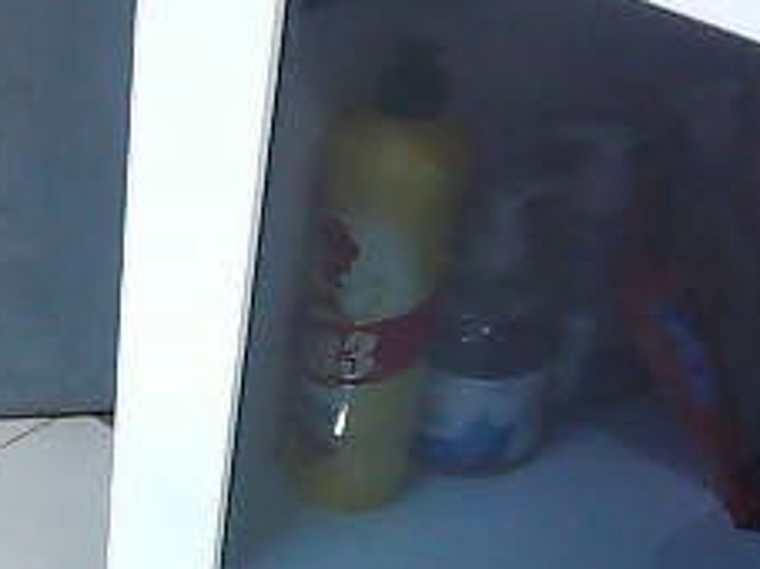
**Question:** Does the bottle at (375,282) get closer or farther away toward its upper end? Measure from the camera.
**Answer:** Closer.

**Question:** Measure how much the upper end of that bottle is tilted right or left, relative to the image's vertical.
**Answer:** 11 degrees right.

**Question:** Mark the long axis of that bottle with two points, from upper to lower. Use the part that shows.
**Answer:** (422,45) and (330,506)

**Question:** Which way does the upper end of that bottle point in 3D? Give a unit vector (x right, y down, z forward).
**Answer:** x=0.14, y=-0.79, z=-0.59

